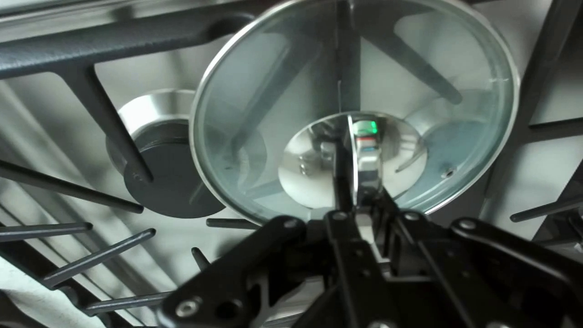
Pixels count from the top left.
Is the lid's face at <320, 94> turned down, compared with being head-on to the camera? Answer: Yep
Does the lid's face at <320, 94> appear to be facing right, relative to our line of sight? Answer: Yep
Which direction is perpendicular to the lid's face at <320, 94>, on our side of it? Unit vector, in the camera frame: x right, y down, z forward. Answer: x=0.11, y=0.61, z=-0.78
